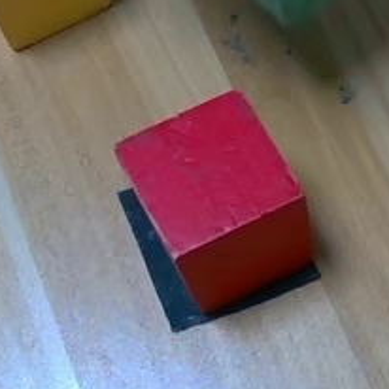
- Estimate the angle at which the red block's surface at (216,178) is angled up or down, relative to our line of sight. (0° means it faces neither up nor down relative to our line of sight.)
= Up by 33°
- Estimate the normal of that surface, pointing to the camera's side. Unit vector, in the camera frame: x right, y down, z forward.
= x=-0.18, y=-0.52, z=-0.83
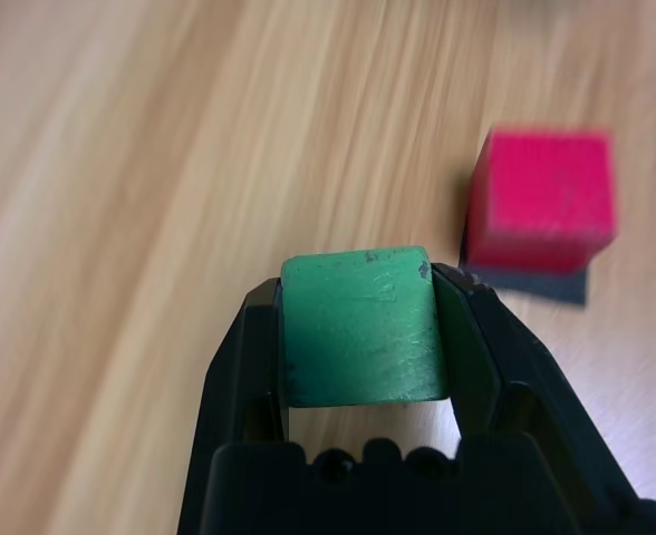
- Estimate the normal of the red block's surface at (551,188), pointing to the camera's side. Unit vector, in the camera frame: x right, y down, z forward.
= x=-0.12, y=-0.31, z=-0.94
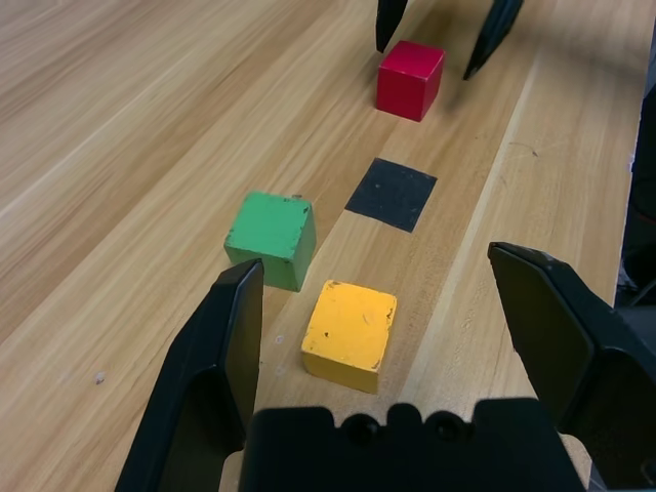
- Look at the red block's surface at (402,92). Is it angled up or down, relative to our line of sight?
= Down
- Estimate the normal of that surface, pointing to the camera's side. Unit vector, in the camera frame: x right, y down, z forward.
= x=-0.48, y=0.73, z=-0.49
